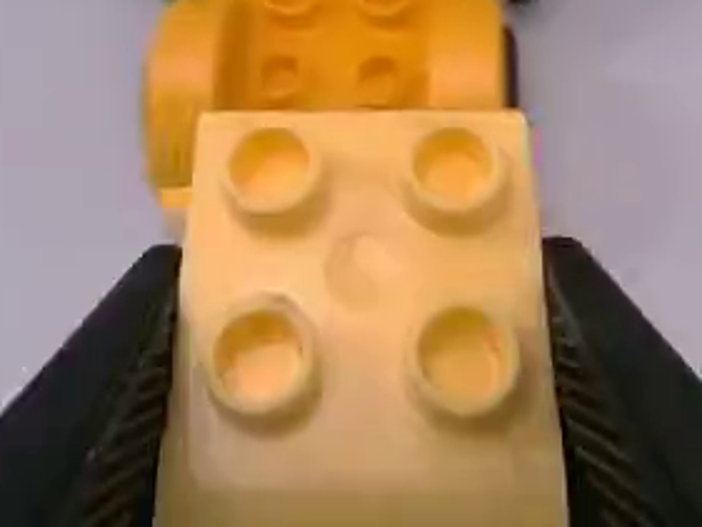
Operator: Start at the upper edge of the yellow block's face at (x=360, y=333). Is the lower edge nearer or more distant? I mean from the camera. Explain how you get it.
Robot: Normal (right, down, forward): (-0.03, -0.31, -0.95)
Result: Nearer.
